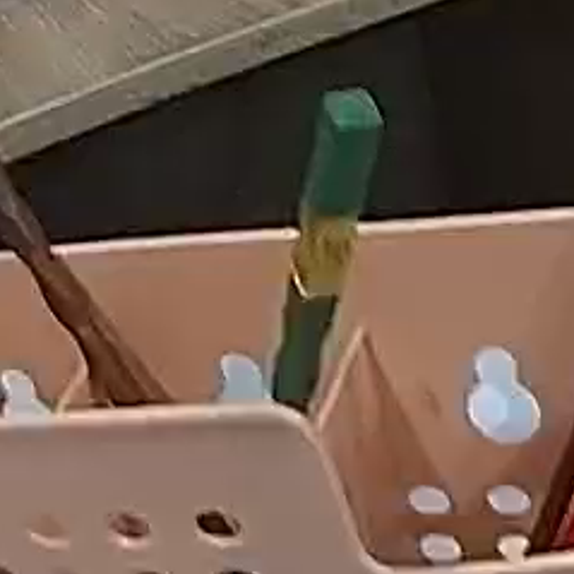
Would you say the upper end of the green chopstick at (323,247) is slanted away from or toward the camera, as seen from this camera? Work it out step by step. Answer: Ends: upper (359,89); lower (288,406)
Axis, lower to upper (right, down, forward): [0.13, -0.65, -0.75]
Result: Toward the camera.
